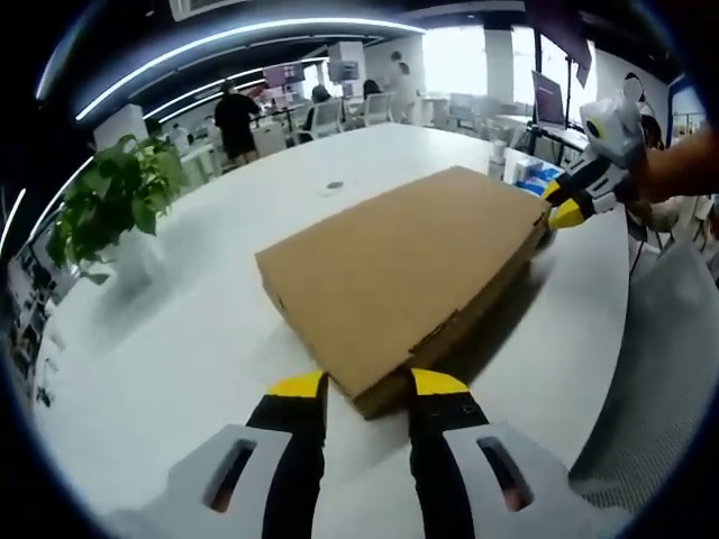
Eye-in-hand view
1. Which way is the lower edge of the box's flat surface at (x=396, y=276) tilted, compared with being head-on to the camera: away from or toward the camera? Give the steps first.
Normal (right, down, forward): x=-0.09, y=-0.71, z=-0.69
Result: toward
